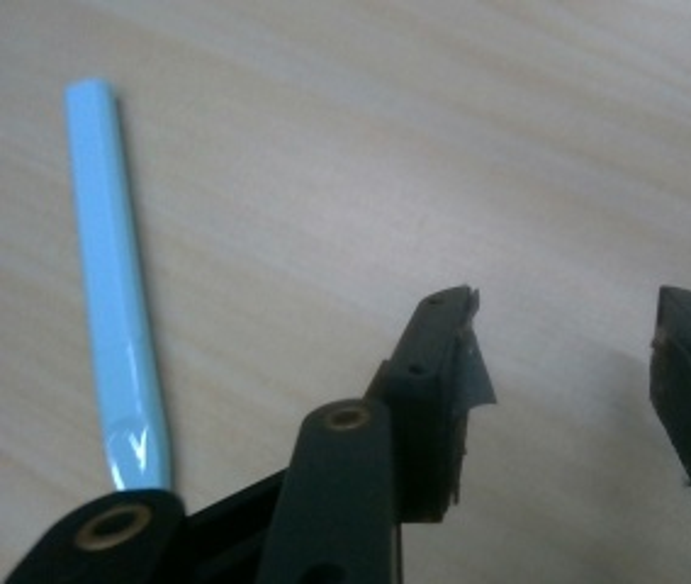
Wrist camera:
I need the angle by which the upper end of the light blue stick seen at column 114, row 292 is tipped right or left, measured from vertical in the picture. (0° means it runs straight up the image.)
Left by 8°
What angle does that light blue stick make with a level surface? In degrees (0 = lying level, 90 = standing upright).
2°
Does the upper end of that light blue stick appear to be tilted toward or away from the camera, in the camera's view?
Away
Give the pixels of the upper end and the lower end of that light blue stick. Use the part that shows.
column 84, row 78 and column 142, row 495
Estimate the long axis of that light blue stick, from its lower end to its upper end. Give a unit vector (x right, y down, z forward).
[-0.24, -0.90, 0.37]
